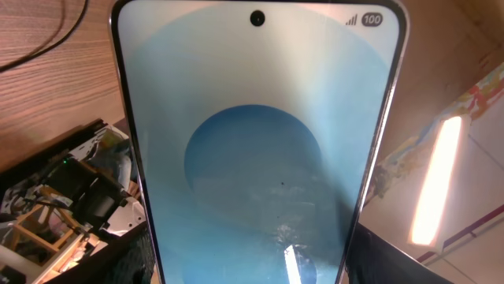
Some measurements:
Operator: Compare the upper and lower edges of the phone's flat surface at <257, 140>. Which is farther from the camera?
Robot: The lower edge
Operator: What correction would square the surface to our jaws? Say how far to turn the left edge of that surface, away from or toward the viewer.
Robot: 0°
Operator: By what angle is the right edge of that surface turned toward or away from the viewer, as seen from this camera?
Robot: Away from the viewer by 1°
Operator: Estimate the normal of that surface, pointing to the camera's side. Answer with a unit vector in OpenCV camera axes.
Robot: x=-0.01, y=0.39, z=-0.92
